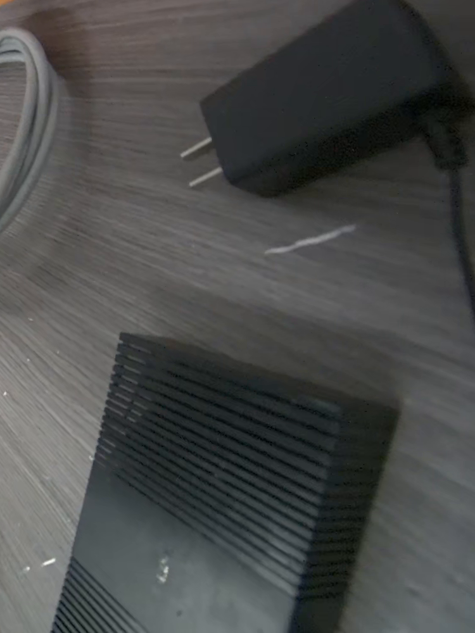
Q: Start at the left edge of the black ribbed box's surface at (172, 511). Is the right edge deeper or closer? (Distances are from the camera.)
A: closer
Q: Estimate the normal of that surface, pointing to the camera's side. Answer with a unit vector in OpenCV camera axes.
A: x=-0.44, y=-0.08, z=-0.89
